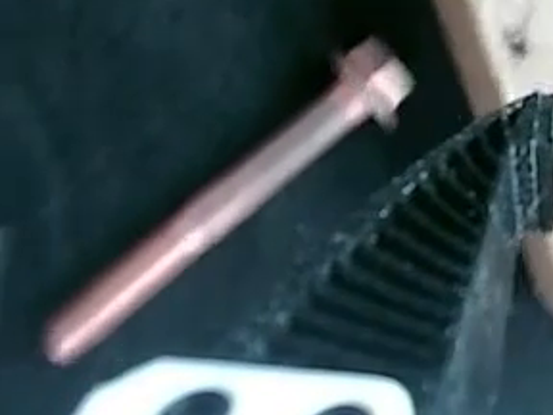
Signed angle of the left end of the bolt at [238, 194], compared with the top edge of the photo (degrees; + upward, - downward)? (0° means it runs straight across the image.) -39
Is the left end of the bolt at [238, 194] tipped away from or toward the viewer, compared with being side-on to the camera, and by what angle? away by 7 deg
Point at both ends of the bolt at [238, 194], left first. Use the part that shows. [44, 353] and [400, 62]
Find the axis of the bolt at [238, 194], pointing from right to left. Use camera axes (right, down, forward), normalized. x=-0.76, y=0.64, z=0.10
